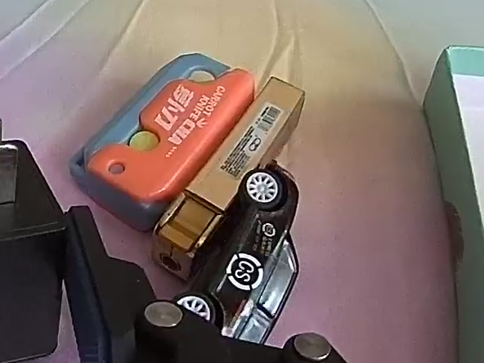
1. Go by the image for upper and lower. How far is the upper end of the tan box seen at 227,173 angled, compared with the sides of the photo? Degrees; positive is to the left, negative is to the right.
-40
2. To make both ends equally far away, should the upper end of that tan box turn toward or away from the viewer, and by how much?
Turn it toward the viewer by 37 degrees.
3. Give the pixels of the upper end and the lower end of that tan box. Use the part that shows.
295,85 and 152,257
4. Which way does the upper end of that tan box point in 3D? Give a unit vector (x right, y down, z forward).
x=0.52, y=-0.62, z=0.59
